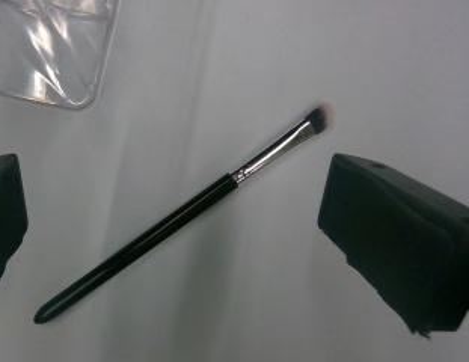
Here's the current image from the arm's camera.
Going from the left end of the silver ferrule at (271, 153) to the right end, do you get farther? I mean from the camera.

yes

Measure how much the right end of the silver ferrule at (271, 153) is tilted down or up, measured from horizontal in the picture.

35 degrees up

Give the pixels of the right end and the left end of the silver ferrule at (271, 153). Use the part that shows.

(311, 125) and (234, 179)

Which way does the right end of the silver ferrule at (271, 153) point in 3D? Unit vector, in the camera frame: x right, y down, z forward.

(0.79, -0.57, 0.21)

